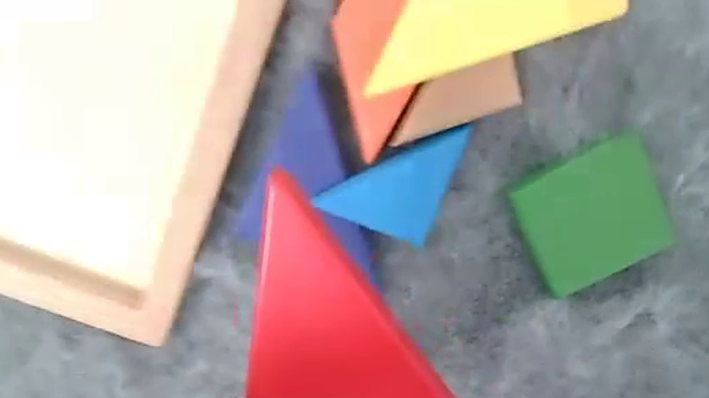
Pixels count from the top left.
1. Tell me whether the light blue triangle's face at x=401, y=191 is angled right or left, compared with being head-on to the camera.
right
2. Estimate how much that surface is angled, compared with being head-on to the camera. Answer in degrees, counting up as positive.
-6
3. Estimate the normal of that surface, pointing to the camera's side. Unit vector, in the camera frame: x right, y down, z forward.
x=0.28, y=0.11, z=-0.95
